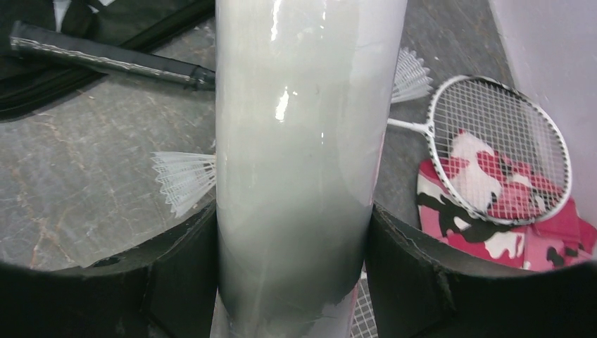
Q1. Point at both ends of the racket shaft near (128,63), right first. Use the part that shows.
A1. (215,81) and (9,37)

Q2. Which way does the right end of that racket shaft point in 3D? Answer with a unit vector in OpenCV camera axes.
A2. x=0.96, y=0.15, z=0.24

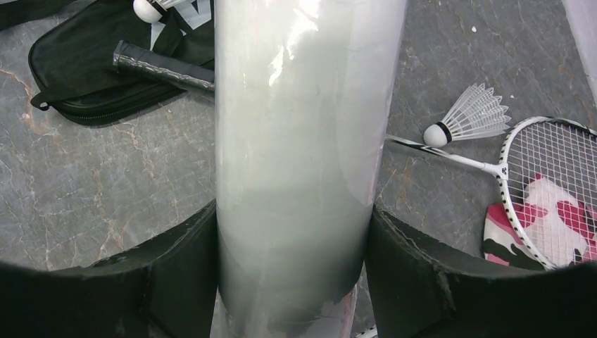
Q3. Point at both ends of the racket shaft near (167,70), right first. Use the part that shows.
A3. (215,85) and (113,53)

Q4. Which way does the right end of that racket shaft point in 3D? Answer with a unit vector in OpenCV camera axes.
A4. x=0.95, y=0.27, z=0.14

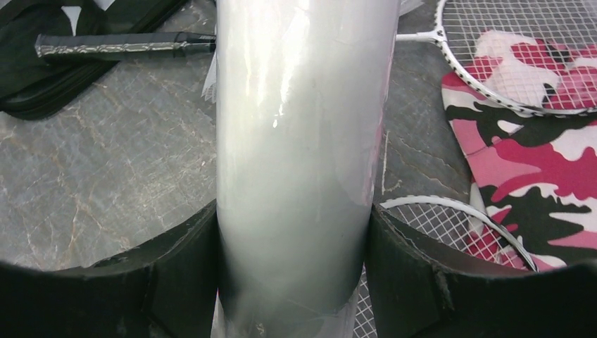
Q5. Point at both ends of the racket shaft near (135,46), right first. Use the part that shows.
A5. (215,42) and (36,51)

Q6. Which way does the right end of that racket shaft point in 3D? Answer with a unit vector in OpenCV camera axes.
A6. x=1.00, y=-0.05, z=0.00

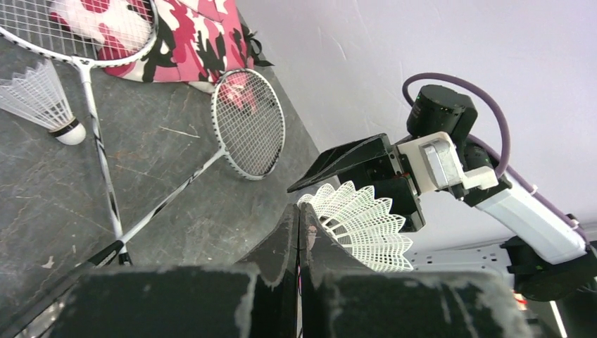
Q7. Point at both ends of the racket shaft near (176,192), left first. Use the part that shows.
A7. (123,241) and (224,149)

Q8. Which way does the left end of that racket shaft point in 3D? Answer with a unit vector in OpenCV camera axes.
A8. x=-0.28, y=0.48, z=-0.83

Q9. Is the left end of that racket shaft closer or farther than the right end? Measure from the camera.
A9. closer

